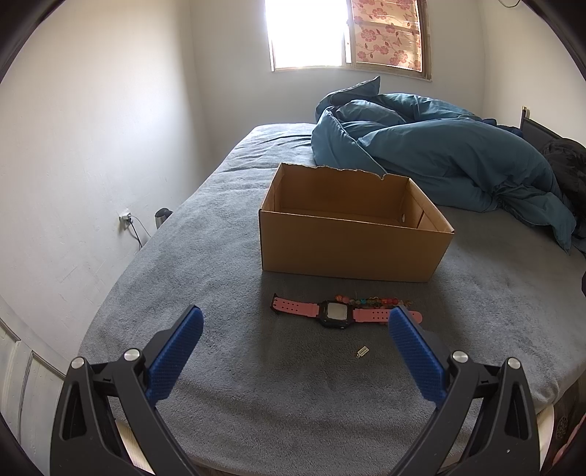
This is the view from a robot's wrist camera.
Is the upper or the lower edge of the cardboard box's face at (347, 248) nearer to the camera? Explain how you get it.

Normal (right, down, forward): (-0.13, 0.65, -0.75)
Result: Upper.

